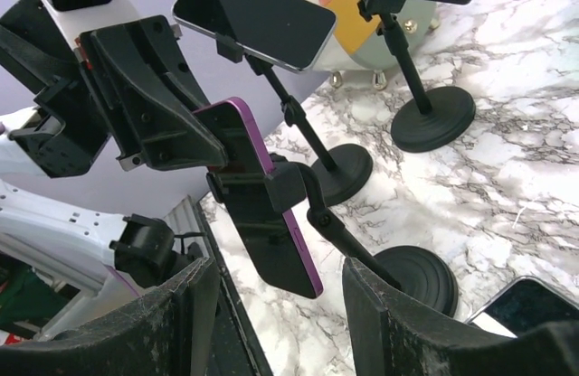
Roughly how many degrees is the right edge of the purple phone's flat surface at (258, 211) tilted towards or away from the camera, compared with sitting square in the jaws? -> Towards the camera by 36°
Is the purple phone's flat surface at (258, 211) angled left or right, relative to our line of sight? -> Left
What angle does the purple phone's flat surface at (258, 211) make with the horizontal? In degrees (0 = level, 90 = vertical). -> 65°
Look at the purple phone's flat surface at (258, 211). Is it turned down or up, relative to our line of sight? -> Down
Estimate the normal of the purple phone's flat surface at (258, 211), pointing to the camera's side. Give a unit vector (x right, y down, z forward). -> x=-0.59, y=0.45, z=-0.67
